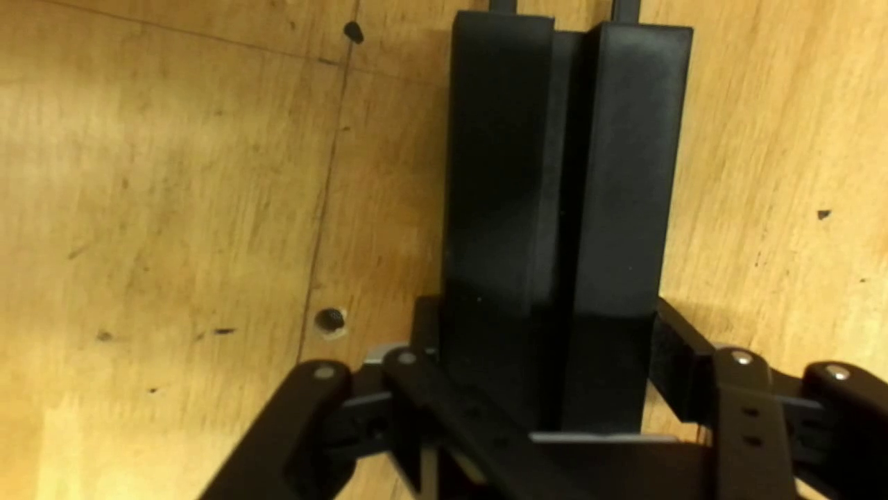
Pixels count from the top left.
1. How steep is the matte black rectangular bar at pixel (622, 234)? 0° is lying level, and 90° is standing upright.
5°.
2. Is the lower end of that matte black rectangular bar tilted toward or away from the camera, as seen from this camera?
Away from the camera.
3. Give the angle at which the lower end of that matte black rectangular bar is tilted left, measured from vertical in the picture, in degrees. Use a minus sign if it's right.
7
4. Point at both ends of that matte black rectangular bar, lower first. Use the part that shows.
(598, 436) and (647, 21)
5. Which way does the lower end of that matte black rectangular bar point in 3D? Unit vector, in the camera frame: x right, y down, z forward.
[-0.04, 0.98, 0.22]
